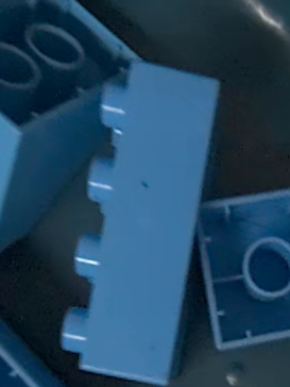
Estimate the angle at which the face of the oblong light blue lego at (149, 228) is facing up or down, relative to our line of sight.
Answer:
10 degrees up
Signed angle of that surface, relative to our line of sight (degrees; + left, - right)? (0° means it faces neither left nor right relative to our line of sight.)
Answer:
4
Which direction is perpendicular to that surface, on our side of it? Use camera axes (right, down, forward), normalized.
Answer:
x=-0.08, y=-0.21, z=-0.97
